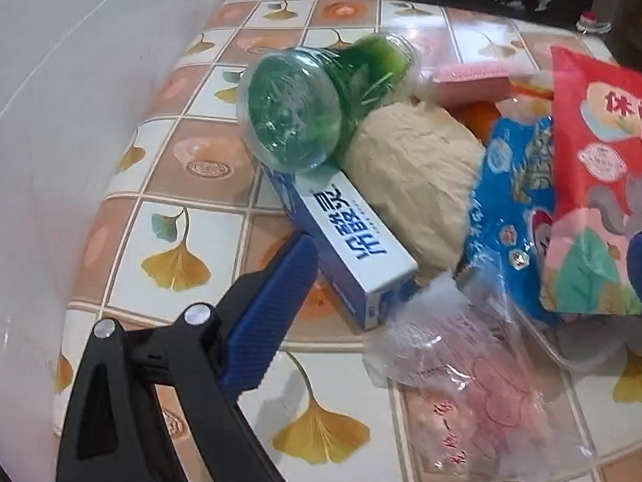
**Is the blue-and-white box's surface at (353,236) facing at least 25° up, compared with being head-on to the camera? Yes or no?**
yes

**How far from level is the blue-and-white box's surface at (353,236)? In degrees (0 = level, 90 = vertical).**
4°

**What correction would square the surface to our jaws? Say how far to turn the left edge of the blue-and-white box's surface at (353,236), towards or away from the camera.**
turn it away from the camera by 12°

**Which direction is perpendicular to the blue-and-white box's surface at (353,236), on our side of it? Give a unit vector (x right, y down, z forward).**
[-0.05, -0.57, -0.82]

